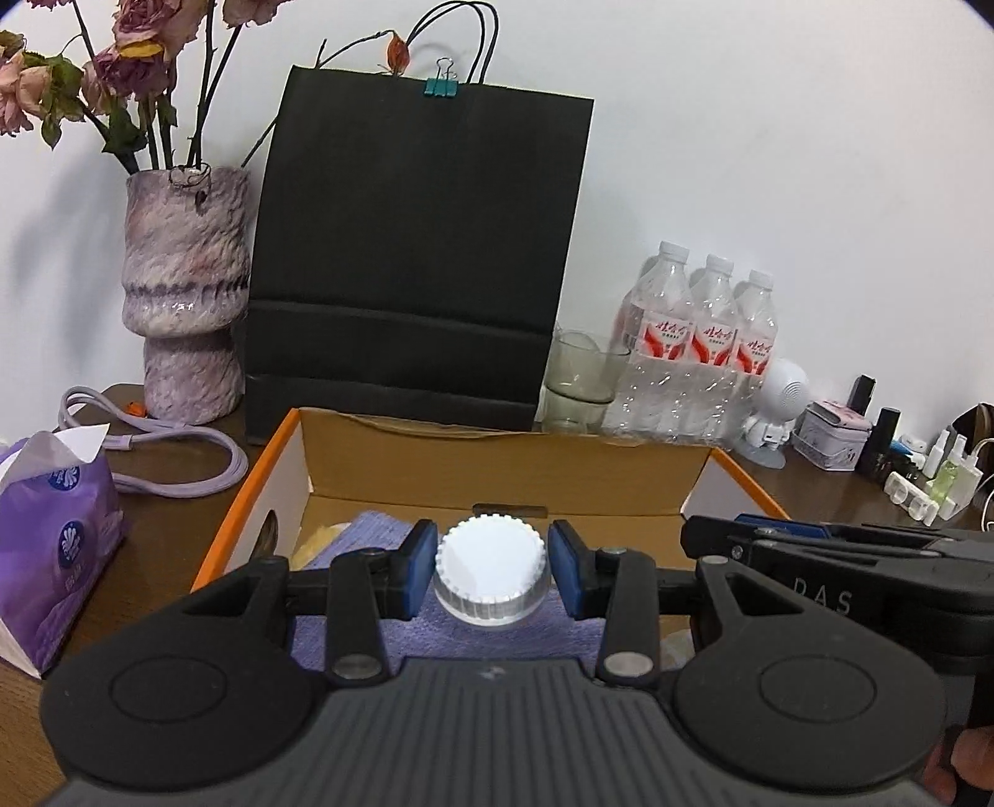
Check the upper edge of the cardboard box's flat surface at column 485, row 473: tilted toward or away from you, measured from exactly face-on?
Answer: Toward.
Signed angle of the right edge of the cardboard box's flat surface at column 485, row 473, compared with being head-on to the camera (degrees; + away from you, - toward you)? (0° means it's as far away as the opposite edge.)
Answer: 7
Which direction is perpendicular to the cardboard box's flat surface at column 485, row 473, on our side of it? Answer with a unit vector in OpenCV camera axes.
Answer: x=0.13, y=0.40, z=-0.91
